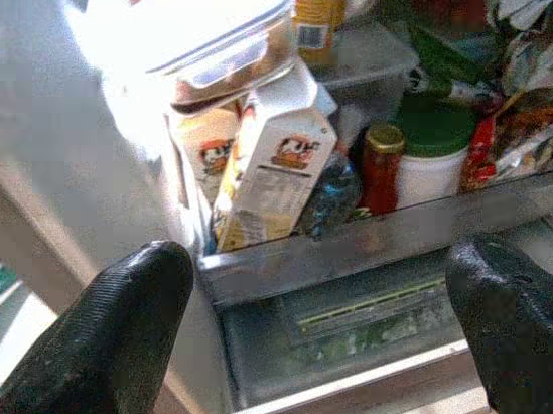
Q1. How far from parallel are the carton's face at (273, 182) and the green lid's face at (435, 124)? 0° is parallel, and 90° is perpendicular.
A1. 63°

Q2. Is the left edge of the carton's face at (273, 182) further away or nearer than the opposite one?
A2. nearer

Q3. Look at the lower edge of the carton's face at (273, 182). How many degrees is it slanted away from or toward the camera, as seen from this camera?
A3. away by 38°

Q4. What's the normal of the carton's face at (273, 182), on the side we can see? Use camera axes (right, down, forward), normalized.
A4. [0.14, 0.66, -0.74]

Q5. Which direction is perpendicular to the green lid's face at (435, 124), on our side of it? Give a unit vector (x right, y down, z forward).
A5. [0.04, -0.36, -0.93]

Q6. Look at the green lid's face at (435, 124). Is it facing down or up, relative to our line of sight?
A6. up

